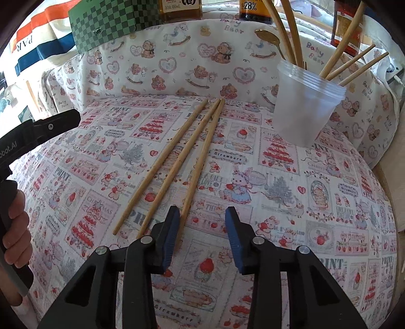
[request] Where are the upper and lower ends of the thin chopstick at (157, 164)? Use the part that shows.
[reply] (208, 99) and (114, 234)
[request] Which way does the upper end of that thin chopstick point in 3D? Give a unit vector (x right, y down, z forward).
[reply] [0.38, -0.73, 0.57]
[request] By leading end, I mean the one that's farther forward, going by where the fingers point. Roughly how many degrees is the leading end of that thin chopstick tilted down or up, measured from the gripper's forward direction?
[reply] 40° up
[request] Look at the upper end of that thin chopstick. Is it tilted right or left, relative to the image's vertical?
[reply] right
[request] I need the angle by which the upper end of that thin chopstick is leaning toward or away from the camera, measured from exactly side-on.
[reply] 35° away
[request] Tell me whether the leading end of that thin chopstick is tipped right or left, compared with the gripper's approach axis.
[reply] right
